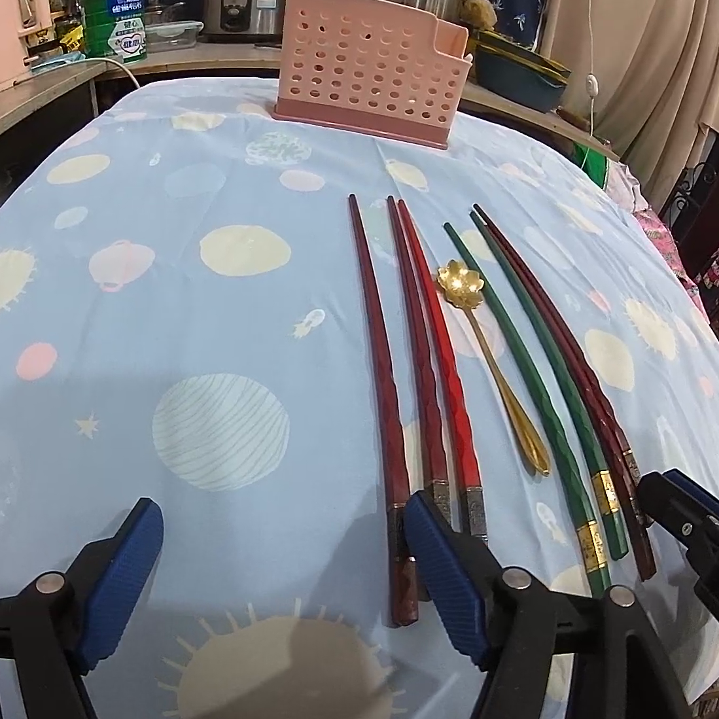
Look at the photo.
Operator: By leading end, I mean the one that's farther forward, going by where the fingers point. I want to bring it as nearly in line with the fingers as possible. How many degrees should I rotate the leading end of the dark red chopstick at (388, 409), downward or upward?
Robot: turn it down by 41 degrees
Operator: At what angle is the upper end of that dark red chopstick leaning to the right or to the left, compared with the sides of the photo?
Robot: left by 7 degrees
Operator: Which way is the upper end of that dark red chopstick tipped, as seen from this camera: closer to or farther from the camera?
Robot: farther
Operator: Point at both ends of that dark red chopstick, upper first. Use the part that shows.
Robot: (352, 195) and (402, 626)
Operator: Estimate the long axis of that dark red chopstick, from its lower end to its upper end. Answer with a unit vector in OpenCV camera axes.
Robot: [-0.08, -0.78, 0.62]
